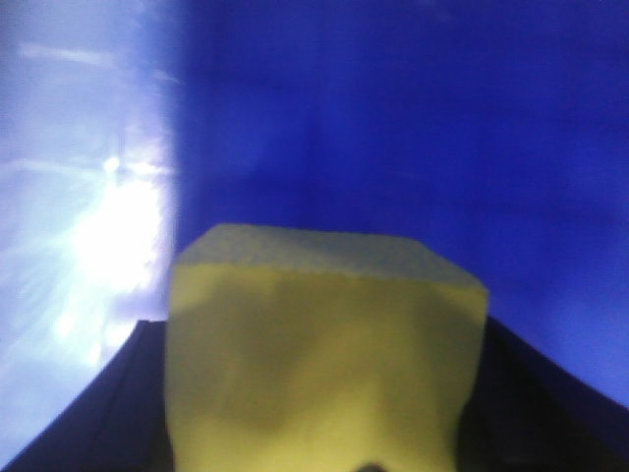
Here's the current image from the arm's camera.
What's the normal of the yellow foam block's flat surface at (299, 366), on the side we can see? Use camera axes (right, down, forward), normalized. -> (0.04, -0.03, -1.00)
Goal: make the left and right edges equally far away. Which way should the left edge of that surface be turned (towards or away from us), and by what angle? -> 0°
